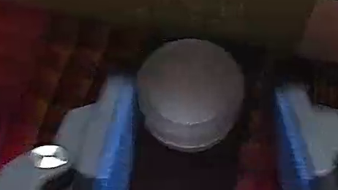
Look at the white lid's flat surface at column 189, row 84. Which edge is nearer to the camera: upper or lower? Lower
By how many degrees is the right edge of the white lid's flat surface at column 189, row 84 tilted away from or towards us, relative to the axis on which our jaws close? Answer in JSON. {"direction": "towards", "degrees": 1}
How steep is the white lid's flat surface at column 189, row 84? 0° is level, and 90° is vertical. 4°
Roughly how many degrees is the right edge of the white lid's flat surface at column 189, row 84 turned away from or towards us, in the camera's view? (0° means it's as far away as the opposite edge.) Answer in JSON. {"direction": "towards", "degrees": 2}
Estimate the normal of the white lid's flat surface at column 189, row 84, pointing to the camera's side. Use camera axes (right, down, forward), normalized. [-0.08, -0.29, -0.95]
